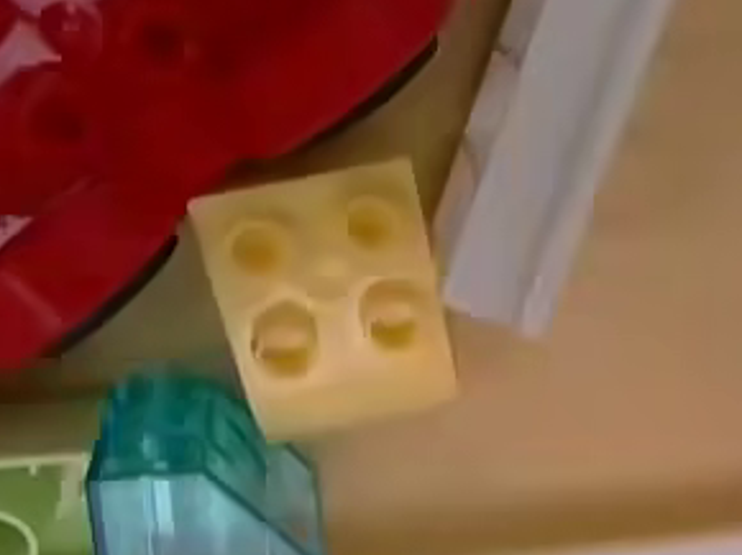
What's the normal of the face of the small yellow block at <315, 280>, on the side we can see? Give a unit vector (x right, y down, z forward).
(0.09, 0.23, -0.97)
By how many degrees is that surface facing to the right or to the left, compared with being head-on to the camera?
to the right by 2°
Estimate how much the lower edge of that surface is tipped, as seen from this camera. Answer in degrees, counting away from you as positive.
13
